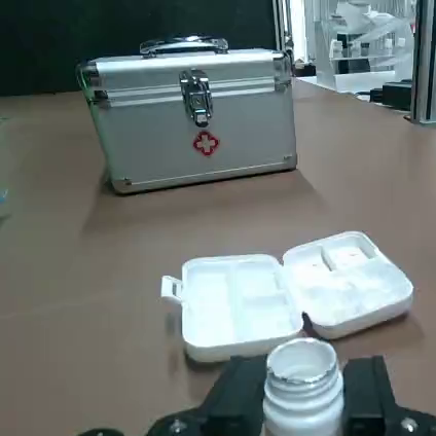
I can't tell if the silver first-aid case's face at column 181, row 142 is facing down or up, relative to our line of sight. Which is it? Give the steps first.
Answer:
Normal (right, down, forward): [0.11, 0.38, -0.92]
Result: Down.
